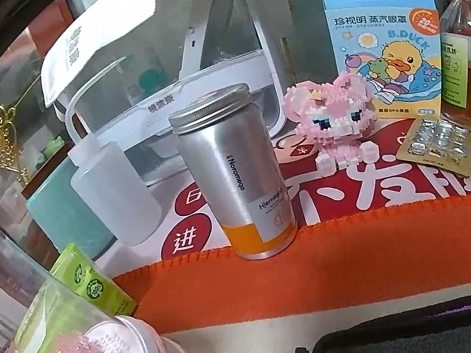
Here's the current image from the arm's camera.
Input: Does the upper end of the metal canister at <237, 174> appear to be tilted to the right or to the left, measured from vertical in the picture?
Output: Left
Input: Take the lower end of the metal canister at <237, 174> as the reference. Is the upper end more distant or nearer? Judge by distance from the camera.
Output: Nearer
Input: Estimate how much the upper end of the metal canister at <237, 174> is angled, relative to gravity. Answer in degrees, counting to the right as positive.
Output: 0
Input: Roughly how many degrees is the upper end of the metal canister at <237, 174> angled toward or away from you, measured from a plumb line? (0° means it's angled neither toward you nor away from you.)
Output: 6° away
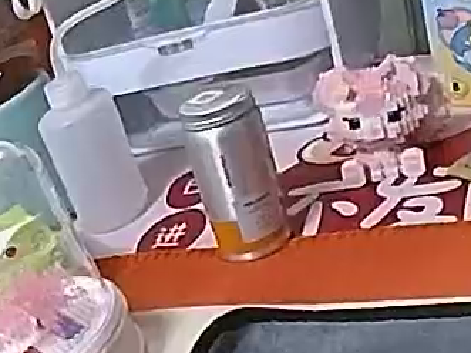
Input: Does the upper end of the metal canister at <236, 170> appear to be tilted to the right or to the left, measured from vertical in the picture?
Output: Left
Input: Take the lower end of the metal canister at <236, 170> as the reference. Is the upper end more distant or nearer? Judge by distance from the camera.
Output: Nearer
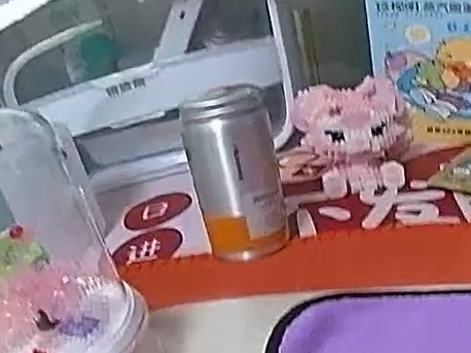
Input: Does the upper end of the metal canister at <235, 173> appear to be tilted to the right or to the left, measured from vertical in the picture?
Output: Left
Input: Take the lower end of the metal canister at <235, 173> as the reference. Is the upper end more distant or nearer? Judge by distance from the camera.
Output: Nearer
